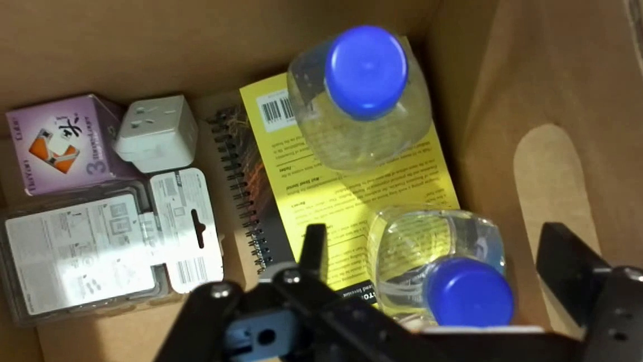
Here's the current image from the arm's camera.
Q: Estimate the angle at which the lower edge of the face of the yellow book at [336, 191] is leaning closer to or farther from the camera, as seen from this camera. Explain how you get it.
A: Normal (right, down, forward): x=-0.13, y=-0.07, z=-0.99
Result: 3° closer
